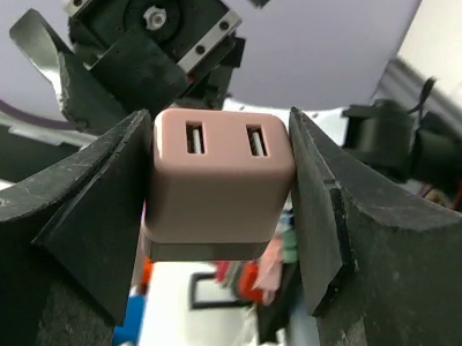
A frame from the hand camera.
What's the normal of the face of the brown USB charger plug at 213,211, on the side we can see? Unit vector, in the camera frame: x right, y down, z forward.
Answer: (0.11, 0.71, -0.70)
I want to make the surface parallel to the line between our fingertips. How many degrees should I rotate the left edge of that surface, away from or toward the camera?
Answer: turn it 8° away from the camera
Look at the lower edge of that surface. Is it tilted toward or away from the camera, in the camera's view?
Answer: away from the camera
